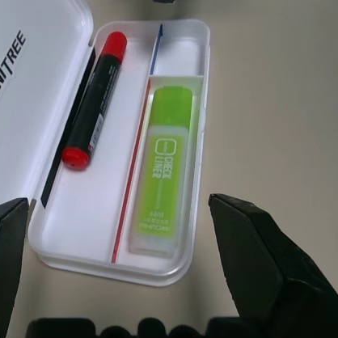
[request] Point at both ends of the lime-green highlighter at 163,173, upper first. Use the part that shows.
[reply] 174,86 and 152,256
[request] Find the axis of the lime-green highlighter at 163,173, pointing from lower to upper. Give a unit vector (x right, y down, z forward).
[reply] (0.09, -0.82, 0.56)
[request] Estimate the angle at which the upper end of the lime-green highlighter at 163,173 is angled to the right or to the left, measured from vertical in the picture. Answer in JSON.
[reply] {"direction": "right", "degrees": 7}
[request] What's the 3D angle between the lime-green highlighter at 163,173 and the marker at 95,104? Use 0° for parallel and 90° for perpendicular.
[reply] 3°
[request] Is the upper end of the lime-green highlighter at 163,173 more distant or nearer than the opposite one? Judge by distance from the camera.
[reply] More distant
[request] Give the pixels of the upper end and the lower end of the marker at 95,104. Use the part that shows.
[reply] 120,32 and 72,169
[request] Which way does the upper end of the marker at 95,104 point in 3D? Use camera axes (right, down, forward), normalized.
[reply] (0.13, -0.80, 0.58)
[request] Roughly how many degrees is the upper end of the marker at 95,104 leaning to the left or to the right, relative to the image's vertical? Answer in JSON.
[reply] {"direction": "right", "degrees": 19}
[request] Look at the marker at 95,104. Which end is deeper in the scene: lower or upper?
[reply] Upper
